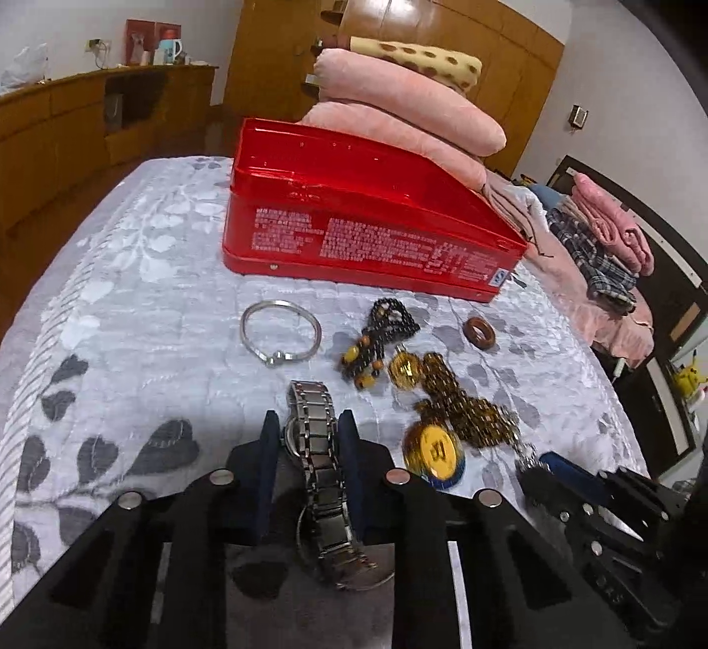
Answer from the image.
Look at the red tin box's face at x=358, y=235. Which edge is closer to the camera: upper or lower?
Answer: Upper
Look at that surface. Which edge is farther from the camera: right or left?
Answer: Right
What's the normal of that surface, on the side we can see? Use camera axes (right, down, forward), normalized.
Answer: (0.24, 0.72, -0.65)
